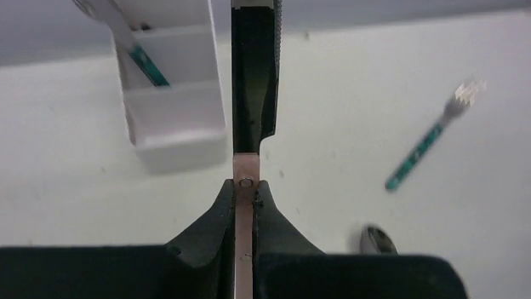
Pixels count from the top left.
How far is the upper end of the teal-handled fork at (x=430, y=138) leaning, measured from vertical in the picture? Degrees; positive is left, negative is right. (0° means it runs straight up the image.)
-40
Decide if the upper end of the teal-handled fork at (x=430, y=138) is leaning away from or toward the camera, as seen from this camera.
Away.
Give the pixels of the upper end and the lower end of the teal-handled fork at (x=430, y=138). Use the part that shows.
(x=478, y=79) and (x=386, y=189)
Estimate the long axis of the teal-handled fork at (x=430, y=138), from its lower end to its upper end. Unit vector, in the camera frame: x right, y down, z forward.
x=0.69, y=-0.59, z=0.41
